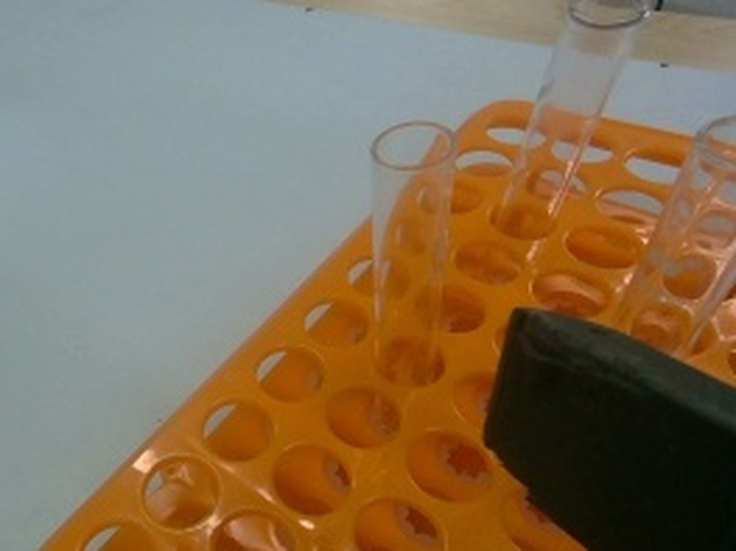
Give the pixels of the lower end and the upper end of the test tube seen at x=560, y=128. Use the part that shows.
x=518, y=237 and x=609, y=0
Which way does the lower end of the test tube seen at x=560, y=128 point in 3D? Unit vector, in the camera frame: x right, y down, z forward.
(0.01, 0.51, 0.86)
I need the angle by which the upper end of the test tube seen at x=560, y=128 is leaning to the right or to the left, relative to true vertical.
1 degree to the left.
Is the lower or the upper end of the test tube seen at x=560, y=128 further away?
The lower end.
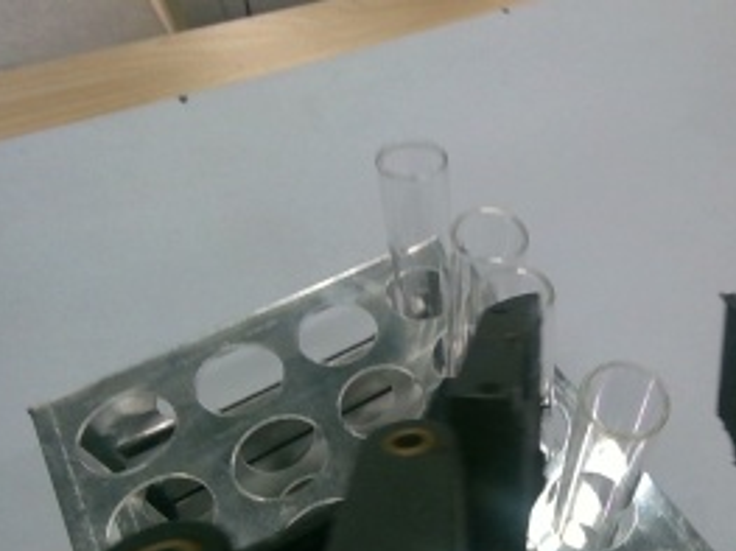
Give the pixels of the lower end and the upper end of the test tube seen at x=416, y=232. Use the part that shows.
x=418, y=317 and x=414, y=143
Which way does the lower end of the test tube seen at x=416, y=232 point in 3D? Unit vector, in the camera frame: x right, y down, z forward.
(0.07, 0.65, 0.76)
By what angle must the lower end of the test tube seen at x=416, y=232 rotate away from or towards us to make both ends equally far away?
Turn it 47 degrees towards us.
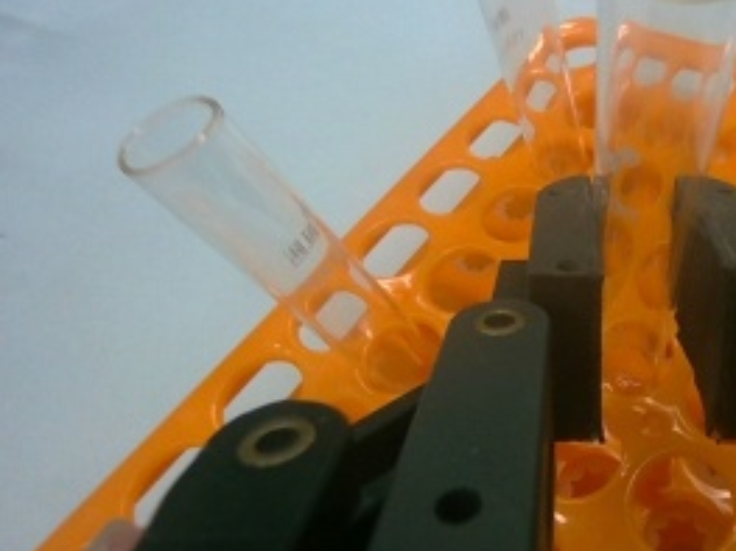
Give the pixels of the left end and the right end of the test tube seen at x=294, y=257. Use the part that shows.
x=147, y=117 and x=420, y=376
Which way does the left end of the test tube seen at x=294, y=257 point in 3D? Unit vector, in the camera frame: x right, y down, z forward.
(-0.43, -0.50, -0.75)
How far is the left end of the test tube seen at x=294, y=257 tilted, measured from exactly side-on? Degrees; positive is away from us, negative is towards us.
-47
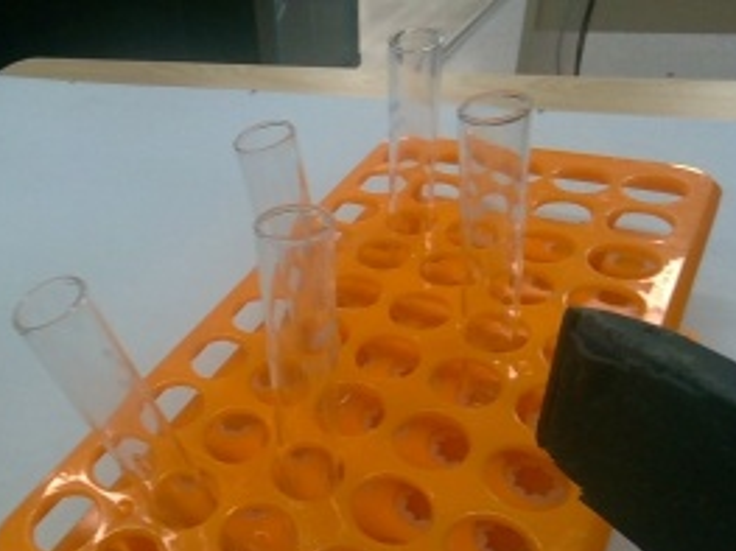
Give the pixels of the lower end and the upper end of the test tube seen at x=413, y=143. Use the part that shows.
x=409, y=247 and x=418, y=27
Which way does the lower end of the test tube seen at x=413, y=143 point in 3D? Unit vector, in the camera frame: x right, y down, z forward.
(0.04, 0.60, 0.80)
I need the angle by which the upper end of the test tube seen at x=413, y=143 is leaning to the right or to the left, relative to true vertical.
0 degrees.
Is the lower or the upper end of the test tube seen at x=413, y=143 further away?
The lower end.
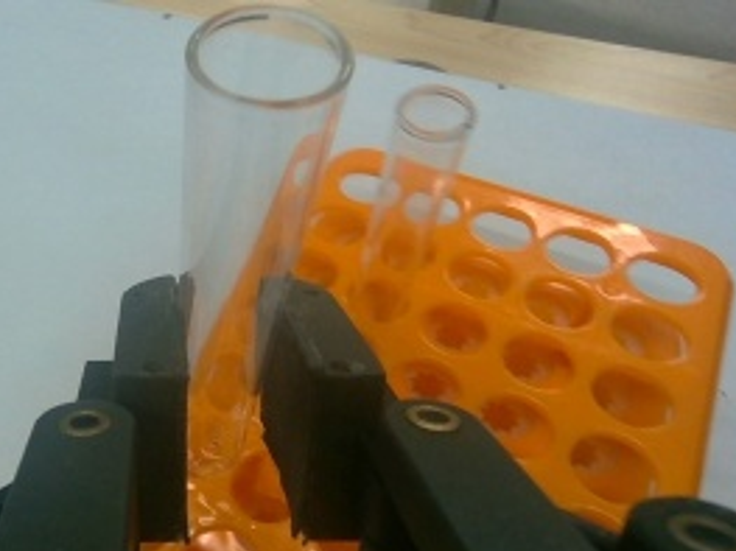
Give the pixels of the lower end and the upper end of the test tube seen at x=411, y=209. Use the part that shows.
x=382, y=321 and x=442, y=86
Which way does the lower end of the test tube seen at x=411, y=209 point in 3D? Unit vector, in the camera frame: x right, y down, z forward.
(-0.07, 0.44, 0.89)
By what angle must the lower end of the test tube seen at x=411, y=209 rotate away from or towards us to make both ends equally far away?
Turn it 60 degrees towards us.
